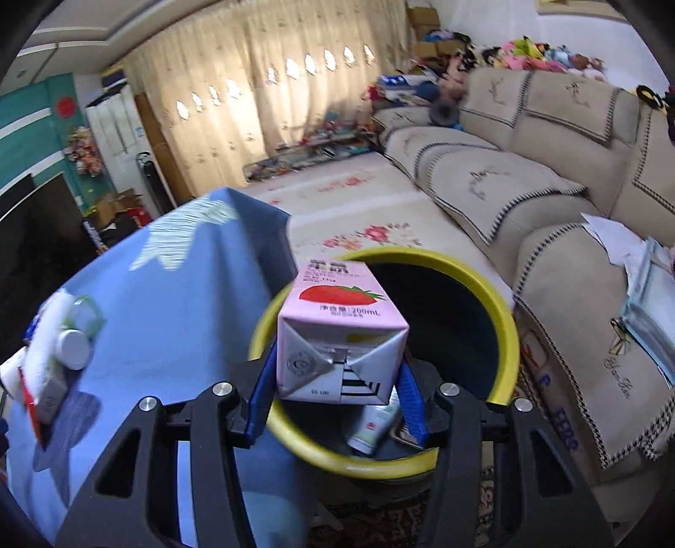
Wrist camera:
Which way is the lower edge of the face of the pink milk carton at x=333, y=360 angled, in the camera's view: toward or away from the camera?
away

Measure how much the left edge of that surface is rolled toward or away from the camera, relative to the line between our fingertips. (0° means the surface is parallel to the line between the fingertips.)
toward by 2 degrees

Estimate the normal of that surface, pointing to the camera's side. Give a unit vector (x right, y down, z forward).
[0.04, 0.14, -0.99]

